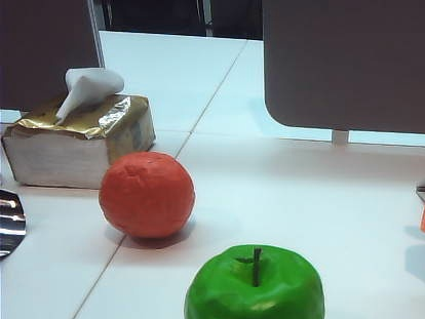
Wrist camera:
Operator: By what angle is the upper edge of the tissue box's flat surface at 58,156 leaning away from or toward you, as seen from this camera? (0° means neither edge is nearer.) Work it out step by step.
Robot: Normal (right, down, forward): x=-0.21, y=0.37, z=-0.91
Result: Toward by 25 degrees
